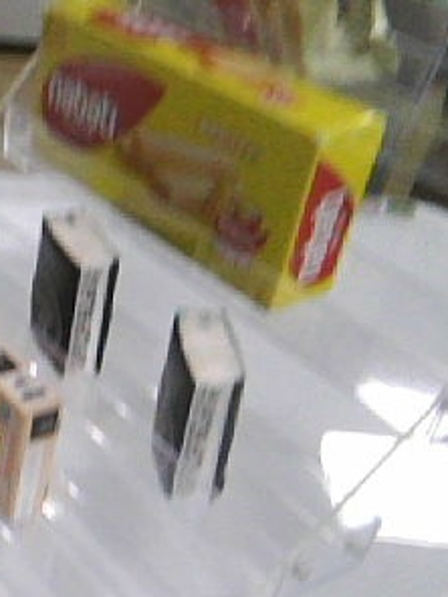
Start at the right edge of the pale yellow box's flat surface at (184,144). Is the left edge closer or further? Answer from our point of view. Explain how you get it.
Normal (right, down, forward): x=-0.72, y=0.25, z=-0.65
Result: Further.

